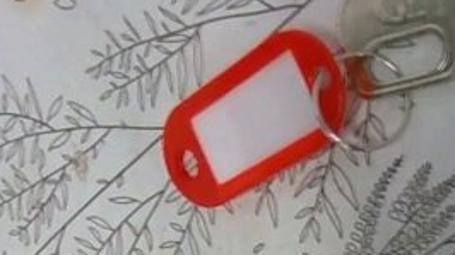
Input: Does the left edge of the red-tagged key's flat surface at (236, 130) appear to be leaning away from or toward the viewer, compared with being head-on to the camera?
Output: Away from the viewer.
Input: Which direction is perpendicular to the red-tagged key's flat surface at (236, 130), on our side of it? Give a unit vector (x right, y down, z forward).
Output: [-0.61, 0.06, -0.79]
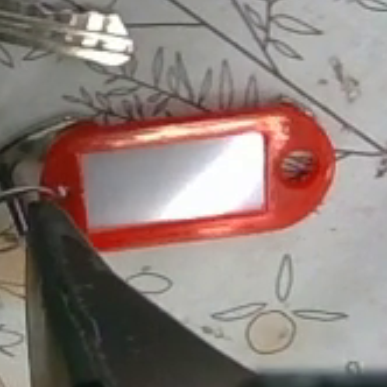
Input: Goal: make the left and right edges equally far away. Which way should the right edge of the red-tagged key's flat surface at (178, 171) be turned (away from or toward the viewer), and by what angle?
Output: Turn it 13° toward the viewer.
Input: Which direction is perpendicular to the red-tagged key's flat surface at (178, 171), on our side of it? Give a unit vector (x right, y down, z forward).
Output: [0.21, 0.48, -0.85]
